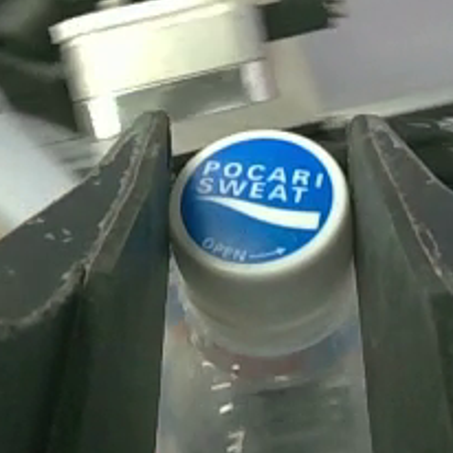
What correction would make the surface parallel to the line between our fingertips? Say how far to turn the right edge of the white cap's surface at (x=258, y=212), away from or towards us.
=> turn it away from us by 4 deg
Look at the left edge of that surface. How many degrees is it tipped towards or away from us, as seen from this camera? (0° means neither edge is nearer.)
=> away by 7 deg
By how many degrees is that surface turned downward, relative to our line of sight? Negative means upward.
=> -34
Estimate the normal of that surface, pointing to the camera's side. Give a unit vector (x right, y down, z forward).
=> (-0.12, -0.55, -0.83)
